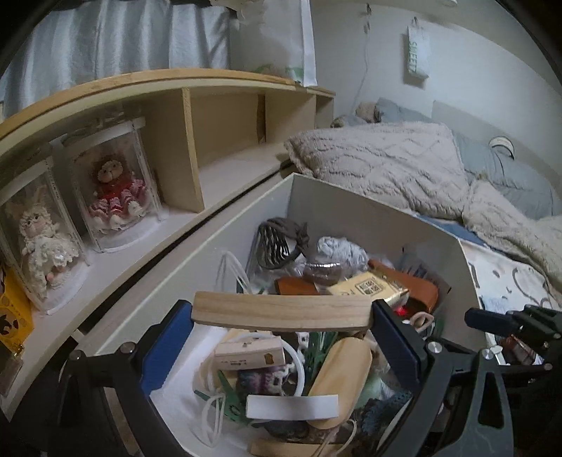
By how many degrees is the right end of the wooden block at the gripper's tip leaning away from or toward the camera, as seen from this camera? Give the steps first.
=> Ends: right (371, 313); left (192, 306)
Axis, left to right (right, down, forward): x=1.00, y=0.01, z=-0.07
Result: Toward by 4°
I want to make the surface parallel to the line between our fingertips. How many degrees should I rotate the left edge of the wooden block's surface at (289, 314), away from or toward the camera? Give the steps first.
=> Normal (right, down, forward): x=-0.05, y=-0.57, z=-0.82
Line between the fingertips: x=1.00, y=0.01, z=0.02
Result: Turn it toward the camera by 4°
